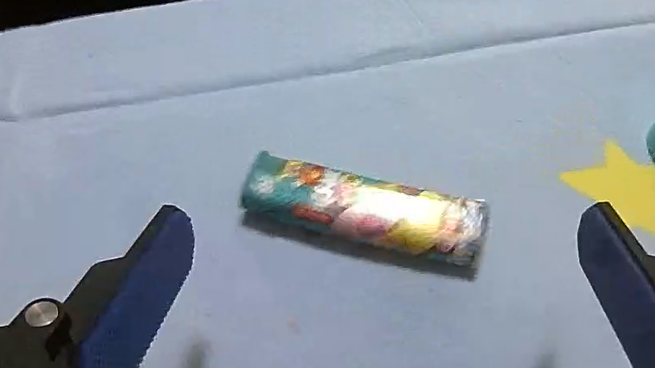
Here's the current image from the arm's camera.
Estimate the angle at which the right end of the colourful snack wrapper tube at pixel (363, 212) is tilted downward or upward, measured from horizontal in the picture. downward by 16 deg
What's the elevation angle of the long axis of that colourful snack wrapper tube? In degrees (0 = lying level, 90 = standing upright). 0 deg
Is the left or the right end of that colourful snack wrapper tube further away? the left end
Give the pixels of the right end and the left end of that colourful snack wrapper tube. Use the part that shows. (483, 242) and (245, 176)
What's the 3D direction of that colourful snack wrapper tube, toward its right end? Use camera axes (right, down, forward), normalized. (0.93, 0.27, -0.23)
